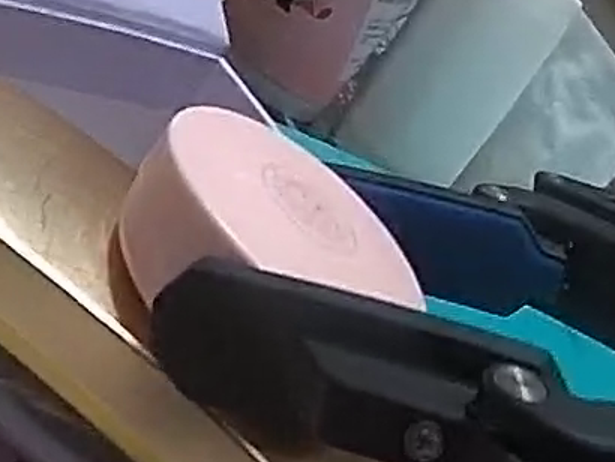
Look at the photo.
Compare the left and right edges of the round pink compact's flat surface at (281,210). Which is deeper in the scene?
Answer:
right
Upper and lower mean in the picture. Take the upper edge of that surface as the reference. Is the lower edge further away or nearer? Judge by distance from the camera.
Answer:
nearer
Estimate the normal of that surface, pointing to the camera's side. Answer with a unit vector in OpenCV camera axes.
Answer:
(0.59, -0.68, -0.43)
